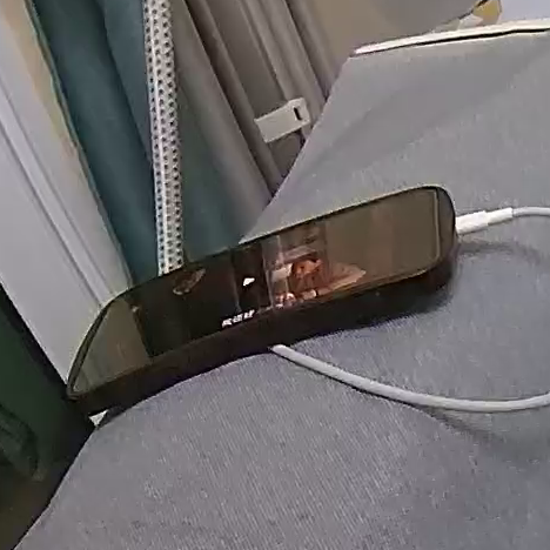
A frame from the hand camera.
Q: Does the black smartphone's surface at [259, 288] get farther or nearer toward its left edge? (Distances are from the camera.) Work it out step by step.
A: Normal (right, down, forward): x=-0.36, y=-0.82, z=-0.44
Result: Farther.
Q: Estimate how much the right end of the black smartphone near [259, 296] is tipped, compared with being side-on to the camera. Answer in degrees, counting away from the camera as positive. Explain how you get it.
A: Ends: right [462, 234]; left [65, 376]
Axis, left to right (right, down, forward): x=0.93, y=-0.26, z=-0.26
Result: -17
